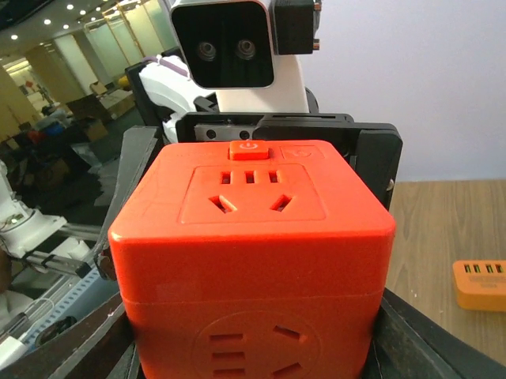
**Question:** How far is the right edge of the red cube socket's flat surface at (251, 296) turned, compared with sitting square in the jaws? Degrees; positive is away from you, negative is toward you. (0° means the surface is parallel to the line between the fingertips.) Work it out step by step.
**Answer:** Normal (right, down, forward): (0.03, 0.40, -0.92)
Line between the fingertips: (1.00, -0.01, -0.01)
Result: 2

